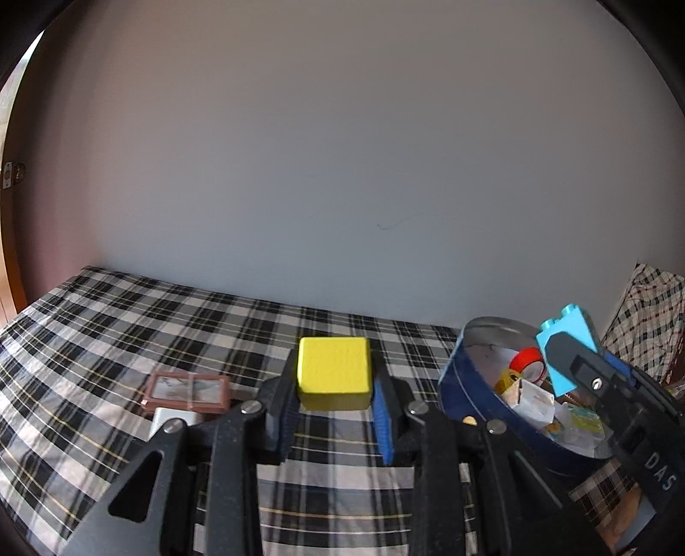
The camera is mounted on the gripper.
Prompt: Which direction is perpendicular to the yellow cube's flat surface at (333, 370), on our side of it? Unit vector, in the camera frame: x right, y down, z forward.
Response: (0.00, -0.65, -0.76)

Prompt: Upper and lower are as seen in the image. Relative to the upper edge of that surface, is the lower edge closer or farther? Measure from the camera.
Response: closer

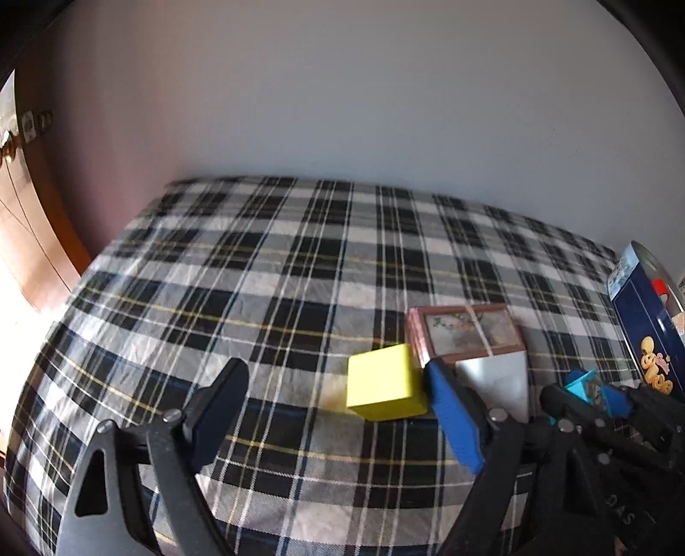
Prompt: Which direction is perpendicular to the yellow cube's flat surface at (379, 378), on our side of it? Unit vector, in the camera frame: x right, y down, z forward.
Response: (-0.46, -0.57, -0.68)

